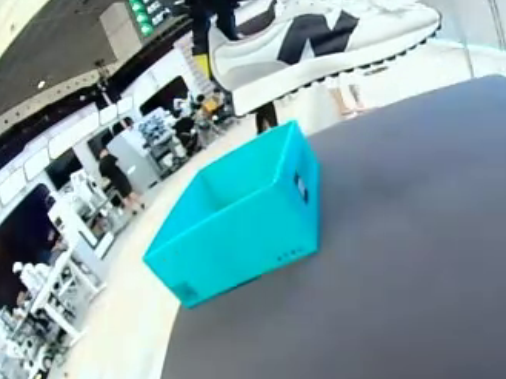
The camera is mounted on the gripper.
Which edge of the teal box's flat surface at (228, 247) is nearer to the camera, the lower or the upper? Upper
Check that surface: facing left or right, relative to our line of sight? Left
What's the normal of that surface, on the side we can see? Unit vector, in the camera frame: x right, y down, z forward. (-0.14, 0.47, -0.87)
